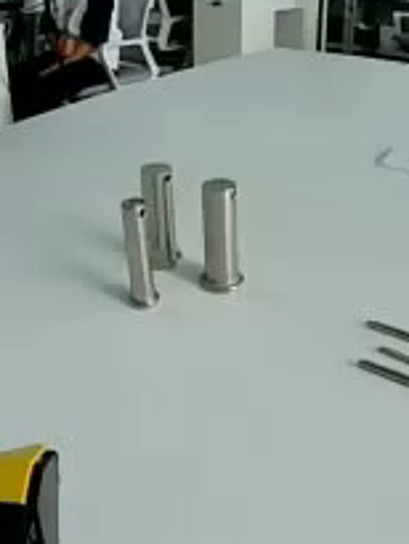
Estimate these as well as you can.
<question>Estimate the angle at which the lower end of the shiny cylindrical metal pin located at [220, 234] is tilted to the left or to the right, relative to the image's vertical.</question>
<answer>3° right.</answer>
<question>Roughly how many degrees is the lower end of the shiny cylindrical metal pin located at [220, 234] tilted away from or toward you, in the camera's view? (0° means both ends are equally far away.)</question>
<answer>26° away.</answer>
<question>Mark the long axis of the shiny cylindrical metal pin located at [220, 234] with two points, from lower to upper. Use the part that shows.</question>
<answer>[223, 290] and [217, 178]</answer>
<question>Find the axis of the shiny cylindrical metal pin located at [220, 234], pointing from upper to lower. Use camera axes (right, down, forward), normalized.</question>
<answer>x=0.06, y=0.87, z=0.49</answer>
